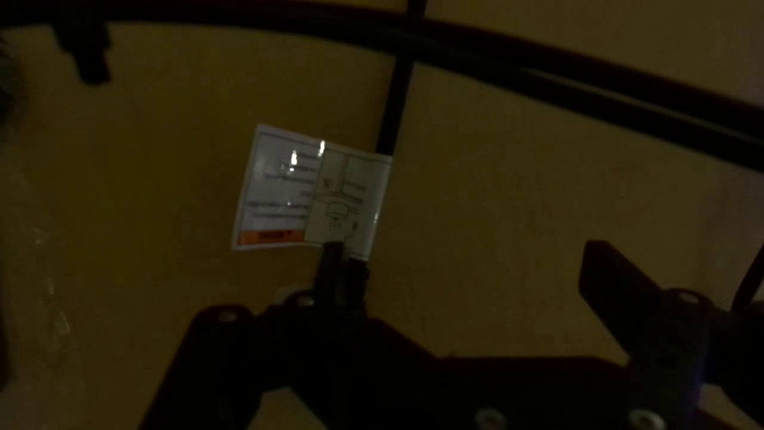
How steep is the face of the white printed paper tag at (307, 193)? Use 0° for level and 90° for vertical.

1°.

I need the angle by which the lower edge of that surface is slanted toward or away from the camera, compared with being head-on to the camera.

5° away.

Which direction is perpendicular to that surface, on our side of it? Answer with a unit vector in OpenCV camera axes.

(0.25, 0.14, -0.96)

